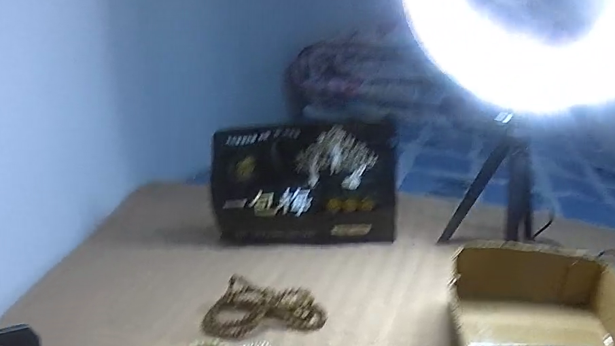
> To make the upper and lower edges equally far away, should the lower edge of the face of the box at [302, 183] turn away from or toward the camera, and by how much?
turn it away from the camera by 2°
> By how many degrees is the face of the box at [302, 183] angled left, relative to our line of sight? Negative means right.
10
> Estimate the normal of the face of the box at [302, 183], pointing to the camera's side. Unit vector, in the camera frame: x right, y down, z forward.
x=-0.16, y=-0.06, z=-0.99
